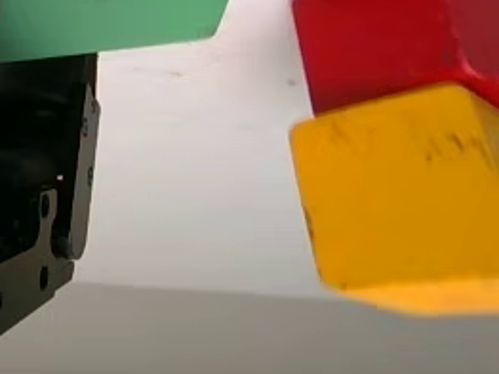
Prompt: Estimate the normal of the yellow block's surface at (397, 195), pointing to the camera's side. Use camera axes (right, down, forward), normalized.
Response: (-0.51, -0.14, -0.85)

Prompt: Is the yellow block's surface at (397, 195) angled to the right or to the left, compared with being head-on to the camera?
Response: to the left

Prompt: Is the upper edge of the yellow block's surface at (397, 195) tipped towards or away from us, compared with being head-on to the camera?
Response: away from us

